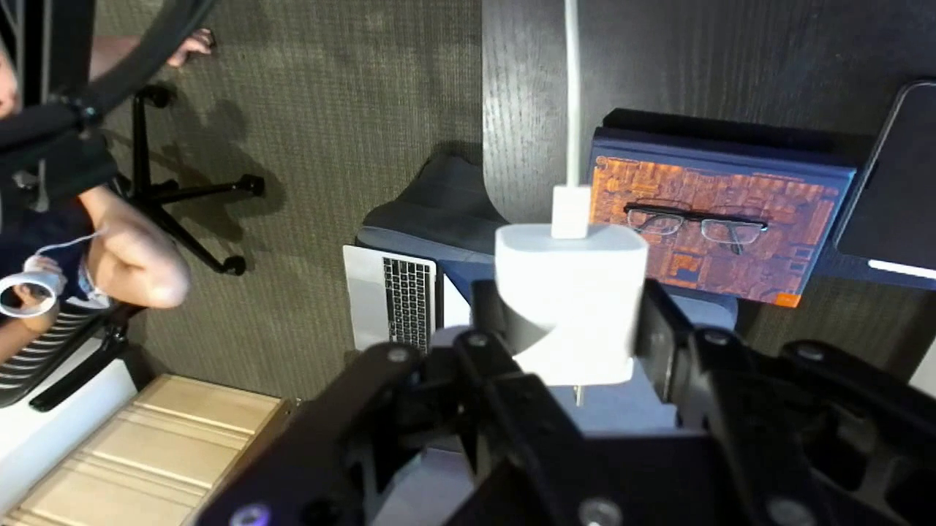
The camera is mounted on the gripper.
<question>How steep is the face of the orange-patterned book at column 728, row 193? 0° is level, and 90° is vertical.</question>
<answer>3 degrees</answer>
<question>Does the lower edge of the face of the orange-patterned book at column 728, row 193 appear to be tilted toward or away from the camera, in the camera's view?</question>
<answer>Away from the camera</answer>
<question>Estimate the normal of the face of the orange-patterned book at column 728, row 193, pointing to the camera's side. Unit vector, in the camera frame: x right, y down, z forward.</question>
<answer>(-0.29, 0.50, -0.81)</answer>
